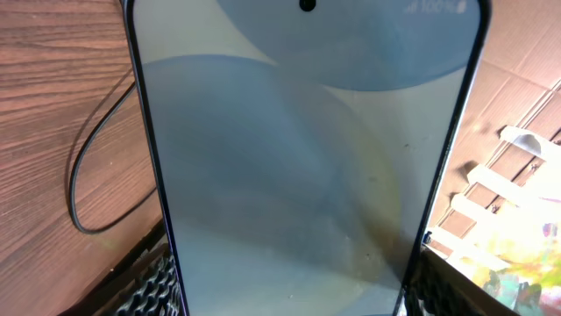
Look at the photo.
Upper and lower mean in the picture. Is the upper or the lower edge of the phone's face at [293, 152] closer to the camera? upper
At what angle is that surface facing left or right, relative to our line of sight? 1 degree left
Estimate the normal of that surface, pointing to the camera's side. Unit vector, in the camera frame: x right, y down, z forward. (-0.06, 0.41, -0.91)
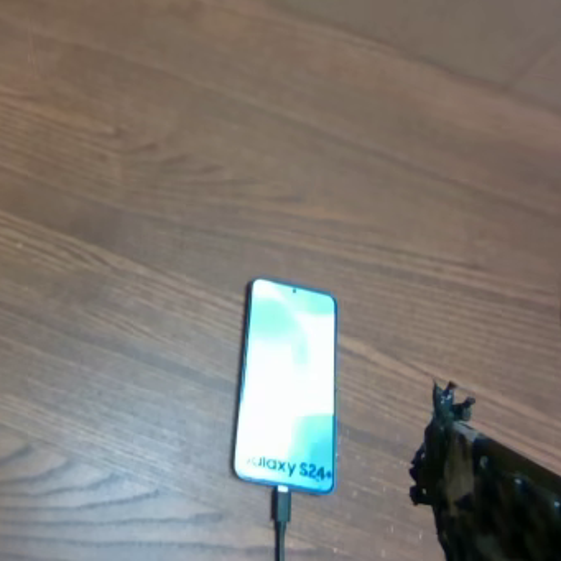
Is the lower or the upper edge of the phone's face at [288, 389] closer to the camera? lower
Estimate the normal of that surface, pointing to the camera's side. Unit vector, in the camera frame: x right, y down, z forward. (0.37, -0.38, -0.84)
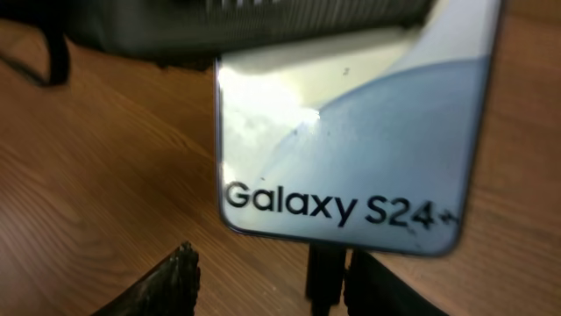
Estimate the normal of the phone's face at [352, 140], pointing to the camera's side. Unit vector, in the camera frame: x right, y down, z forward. (-0.22, 0.15, -0.96)
